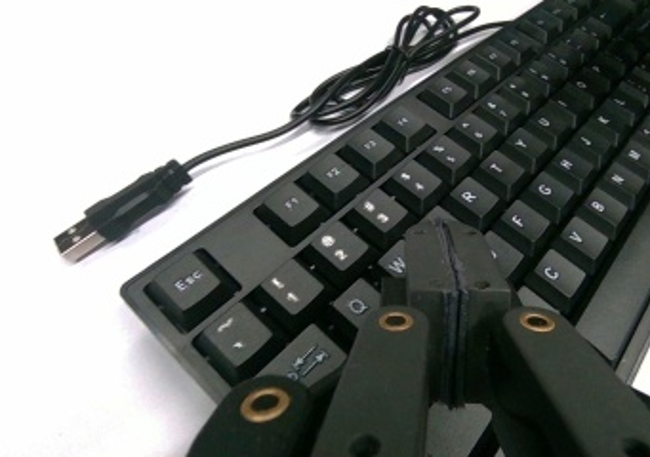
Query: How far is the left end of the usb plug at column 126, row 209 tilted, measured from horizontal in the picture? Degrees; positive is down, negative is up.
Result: 35
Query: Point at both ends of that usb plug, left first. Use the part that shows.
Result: column 61, row 254 and column 183, row 169
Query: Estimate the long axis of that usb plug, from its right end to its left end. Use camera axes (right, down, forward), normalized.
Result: x=-0.71, y=0.65, z=-0.28
